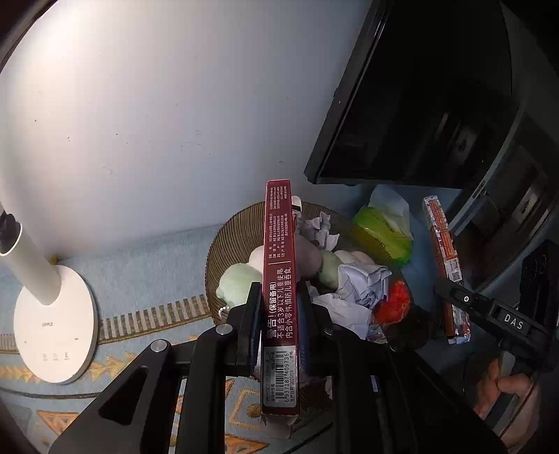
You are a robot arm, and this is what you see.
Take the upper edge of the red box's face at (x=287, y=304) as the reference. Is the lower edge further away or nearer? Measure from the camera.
Nearer

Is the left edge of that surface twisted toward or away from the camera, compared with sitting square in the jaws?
Away

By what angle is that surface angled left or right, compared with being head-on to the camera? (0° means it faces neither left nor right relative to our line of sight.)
Left by 8 deg

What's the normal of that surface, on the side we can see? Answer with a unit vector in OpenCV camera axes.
[-0.16, -0.61, -0.78]

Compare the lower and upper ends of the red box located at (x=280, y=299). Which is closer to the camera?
Lower

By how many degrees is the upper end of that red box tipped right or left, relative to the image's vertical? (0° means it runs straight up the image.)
0 deg

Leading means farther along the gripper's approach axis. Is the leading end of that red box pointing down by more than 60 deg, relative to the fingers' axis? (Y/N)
N

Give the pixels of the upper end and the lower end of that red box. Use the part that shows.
(x=279, y=179) and (x=280, y=417)

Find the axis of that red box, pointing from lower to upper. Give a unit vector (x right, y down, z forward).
[0.00, -0.79, 0.62]

